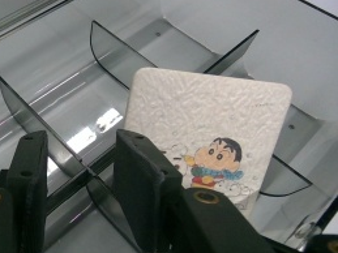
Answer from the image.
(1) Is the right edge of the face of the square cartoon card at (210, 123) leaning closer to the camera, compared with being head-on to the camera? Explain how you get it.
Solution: Normal (right, down, forward): (0.32, 0.18, -0.93)
Result: No.
